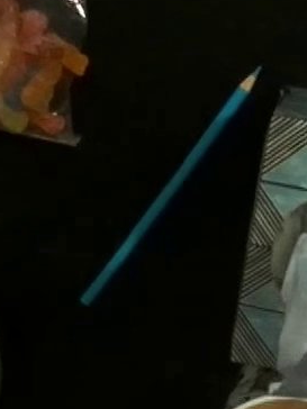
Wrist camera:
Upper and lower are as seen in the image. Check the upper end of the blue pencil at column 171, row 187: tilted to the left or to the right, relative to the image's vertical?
Right
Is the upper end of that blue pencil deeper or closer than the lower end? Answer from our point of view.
Closer
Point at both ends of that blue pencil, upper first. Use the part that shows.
column 260, row 68 and column 84, row 304
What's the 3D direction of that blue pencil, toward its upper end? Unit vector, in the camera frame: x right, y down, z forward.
[0.57, -0.77, -0.27]
